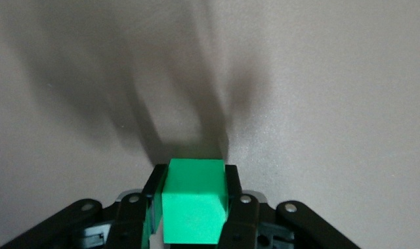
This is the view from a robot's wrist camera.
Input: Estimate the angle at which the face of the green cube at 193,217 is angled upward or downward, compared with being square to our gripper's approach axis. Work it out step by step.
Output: Normal (right, down, forward): [0.01, 0.31, -0.95]
Fingers: [0.01, -0.20, 0.98]
Result: Down by 7 deg.
